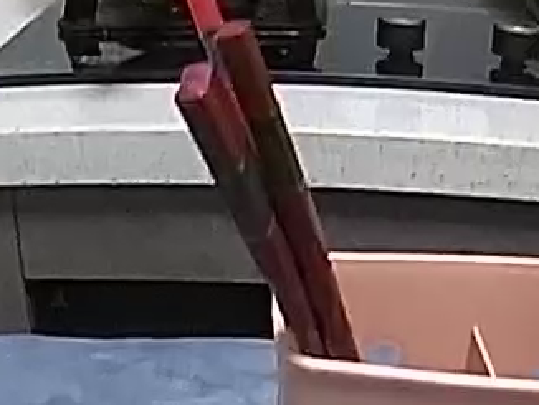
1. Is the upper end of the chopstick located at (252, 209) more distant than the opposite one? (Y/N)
N
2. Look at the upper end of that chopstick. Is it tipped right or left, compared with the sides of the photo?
left
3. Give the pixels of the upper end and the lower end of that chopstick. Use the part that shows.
(186, 65) and (315, 355)
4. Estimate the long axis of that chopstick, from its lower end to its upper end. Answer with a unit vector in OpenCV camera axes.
x=-0.31, y=-0.74, z=-0.59
